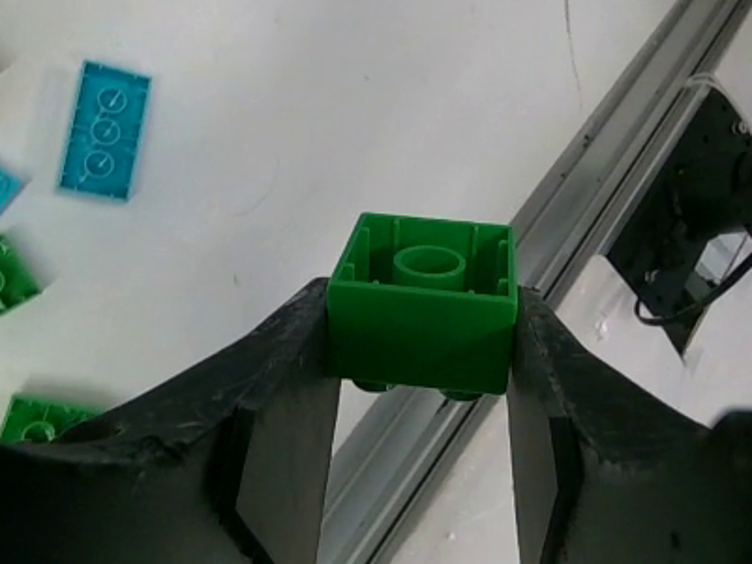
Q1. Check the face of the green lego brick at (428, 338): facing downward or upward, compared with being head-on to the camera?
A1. Down

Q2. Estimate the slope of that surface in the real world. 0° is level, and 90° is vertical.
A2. 46°

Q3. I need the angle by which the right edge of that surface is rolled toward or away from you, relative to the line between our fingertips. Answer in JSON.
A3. {"direction": "toward", "degrees": 1}

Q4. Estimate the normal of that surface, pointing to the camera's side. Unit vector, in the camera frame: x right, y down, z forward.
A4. (-0.12, 0.50, -0.86)

